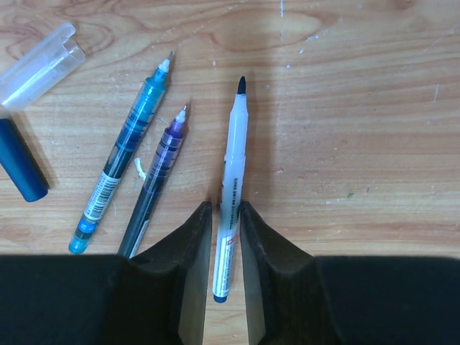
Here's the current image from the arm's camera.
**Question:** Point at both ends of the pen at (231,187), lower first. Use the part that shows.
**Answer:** (218,302) and (244,76)

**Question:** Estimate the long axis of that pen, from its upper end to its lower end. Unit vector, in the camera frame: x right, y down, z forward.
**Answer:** x=-0.10, y=0.90, z=0.42

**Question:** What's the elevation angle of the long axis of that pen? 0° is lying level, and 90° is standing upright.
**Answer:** 3 degrees

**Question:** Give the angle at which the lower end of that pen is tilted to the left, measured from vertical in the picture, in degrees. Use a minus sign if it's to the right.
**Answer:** 7

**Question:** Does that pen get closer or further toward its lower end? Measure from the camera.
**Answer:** further

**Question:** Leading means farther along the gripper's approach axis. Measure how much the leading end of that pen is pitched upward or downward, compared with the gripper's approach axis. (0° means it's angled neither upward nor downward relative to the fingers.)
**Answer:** 65 degrees upward

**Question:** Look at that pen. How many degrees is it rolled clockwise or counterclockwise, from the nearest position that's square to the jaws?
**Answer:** 6 degrees clockwise

